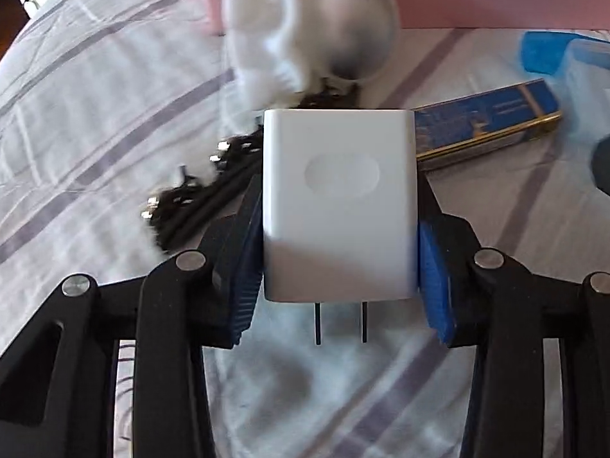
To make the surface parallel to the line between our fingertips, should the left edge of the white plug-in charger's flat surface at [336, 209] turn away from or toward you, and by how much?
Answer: Turn it away from me by 1 deg
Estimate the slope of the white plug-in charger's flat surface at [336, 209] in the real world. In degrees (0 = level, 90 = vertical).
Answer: 26 deg
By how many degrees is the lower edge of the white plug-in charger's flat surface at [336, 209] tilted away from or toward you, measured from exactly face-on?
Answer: Away by 2 deg
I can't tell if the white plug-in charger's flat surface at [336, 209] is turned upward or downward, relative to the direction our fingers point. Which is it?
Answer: Up
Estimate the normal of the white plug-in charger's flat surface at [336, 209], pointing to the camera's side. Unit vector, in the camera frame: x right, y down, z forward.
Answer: x=-0.05, y=0.08, z=-1.00
